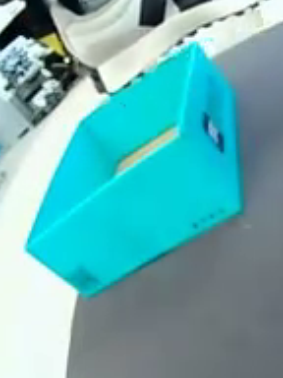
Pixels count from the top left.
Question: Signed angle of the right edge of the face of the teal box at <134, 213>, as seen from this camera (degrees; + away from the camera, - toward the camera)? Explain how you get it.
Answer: Normal (right, down, forward): [-0.09, 0.62, -0.78]
Result: -7

